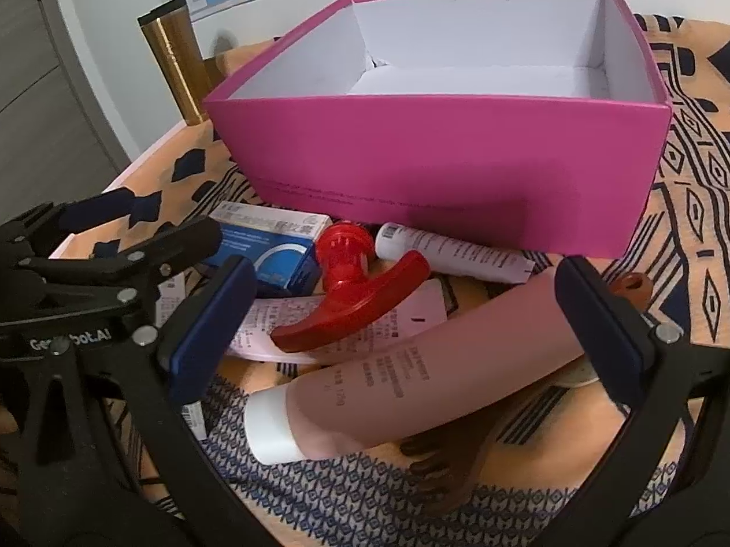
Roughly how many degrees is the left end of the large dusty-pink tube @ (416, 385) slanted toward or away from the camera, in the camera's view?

0°.

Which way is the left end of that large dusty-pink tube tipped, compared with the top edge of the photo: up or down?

Down.

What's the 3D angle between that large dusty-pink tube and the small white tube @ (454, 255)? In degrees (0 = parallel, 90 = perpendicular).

44°.

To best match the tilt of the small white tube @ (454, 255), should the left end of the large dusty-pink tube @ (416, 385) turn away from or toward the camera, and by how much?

Turn it away from the camera by 5°.

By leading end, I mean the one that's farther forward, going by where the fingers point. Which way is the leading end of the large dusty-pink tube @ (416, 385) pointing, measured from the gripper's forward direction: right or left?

Right.

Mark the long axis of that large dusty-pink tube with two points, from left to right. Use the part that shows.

(245, 434) and (574, 303)

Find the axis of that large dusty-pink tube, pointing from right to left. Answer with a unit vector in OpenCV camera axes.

[-0.93, 0.36, 0.01]

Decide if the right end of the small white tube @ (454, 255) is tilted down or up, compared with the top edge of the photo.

Down.

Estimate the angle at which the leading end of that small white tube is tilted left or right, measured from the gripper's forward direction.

Left by 68°.

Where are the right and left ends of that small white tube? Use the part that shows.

(531, 275) and (377, 232)

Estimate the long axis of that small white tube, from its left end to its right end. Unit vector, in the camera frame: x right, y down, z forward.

[0.89, 0.32, -0.33]

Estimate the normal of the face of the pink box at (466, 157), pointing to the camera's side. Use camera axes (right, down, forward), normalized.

[-0.42, 0.82, -0.38]

